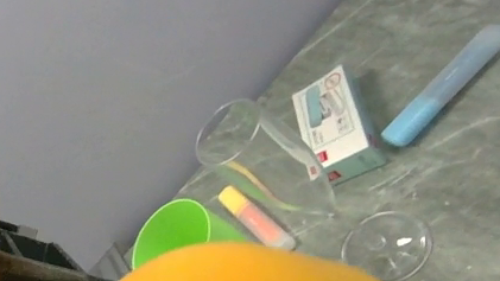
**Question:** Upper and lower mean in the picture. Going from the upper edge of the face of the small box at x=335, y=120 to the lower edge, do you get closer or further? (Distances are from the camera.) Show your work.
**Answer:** Normal (right, down, forward): [-0.60, -0.47, -0.65]
Result: closer

